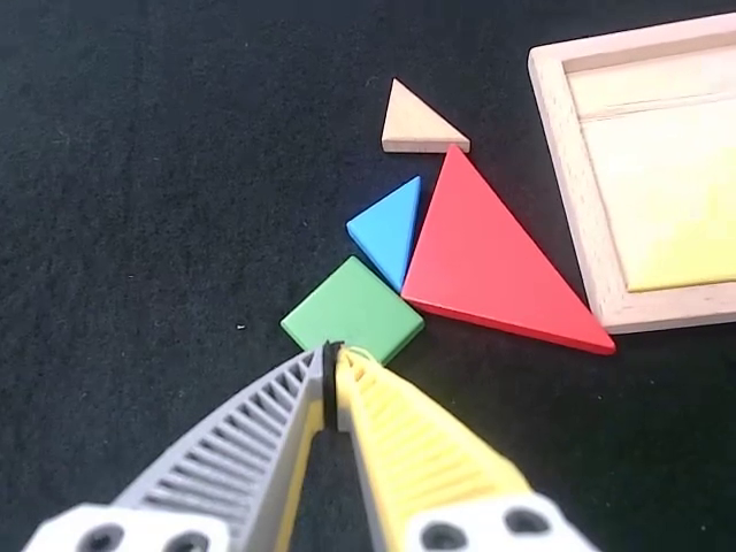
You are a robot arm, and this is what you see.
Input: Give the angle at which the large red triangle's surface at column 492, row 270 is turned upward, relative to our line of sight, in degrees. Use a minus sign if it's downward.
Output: 26
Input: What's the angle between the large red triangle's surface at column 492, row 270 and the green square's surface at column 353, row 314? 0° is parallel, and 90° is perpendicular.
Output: 4 degrees
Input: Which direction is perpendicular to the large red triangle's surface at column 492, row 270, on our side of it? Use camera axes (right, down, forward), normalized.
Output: [-0.19, -0.43, -0.89]
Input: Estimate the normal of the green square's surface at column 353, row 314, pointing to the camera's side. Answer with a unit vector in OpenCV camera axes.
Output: [-0.16, -0.37, -0.91]
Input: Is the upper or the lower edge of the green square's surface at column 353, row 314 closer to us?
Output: Lower
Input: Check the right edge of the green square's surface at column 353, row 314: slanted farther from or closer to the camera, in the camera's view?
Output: Closer
